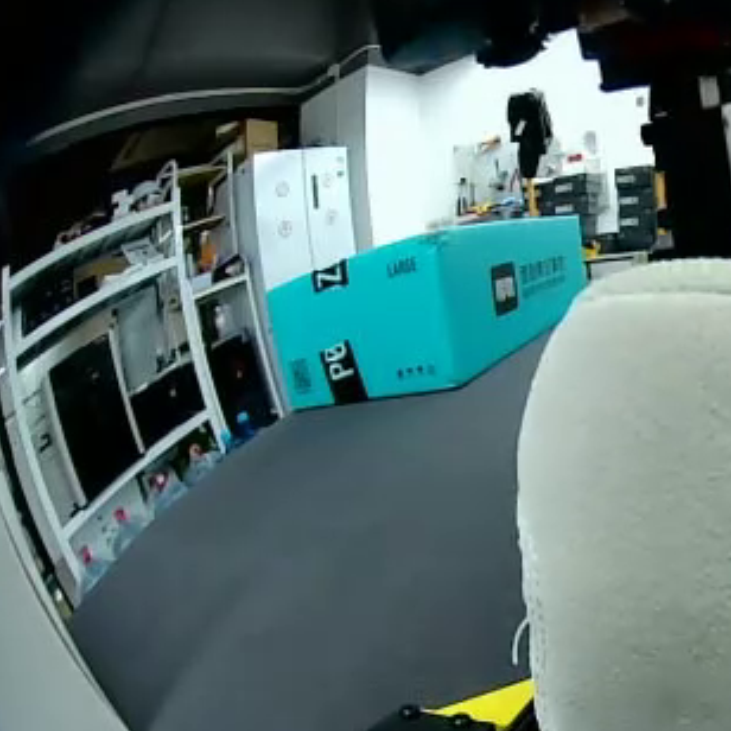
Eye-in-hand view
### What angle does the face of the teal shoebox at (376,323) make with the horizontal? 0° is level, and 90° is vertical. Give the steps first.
Normal (right, down, forward): (-0.63, 0.33, -0.70)
Up: (-0.28, -0.95, -0.15)
Result: 89 degrees

